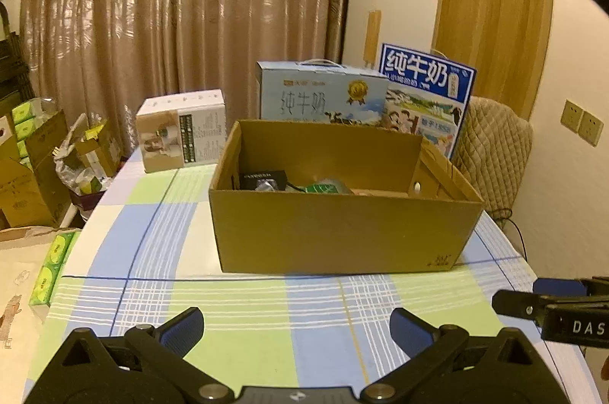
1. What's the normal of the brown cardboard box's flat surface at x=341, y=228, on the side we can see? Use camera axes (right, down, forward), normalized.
[0.07, 0.60, -0.80]
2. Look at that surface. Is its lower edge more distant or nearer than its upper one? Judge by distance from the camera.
more distant
